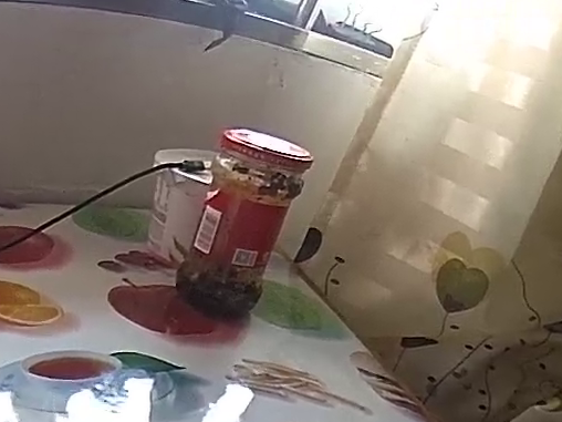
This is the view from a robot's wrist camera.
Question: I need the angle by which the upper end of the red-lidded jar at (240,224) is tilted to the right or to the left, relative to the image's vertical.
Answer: 19° right.

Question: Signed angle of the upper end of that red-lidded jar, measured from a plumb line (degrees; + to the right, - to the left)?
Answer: -1

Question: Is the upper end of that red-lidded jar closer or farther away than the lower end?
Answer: Closer.

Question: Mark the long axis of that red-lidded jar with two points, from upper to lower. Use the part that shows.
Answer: (271,135) and (210,314)

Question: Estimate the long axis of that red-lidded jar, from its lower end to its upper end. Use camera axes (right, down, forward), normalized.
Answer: (0.31, -0.92, -0.25)

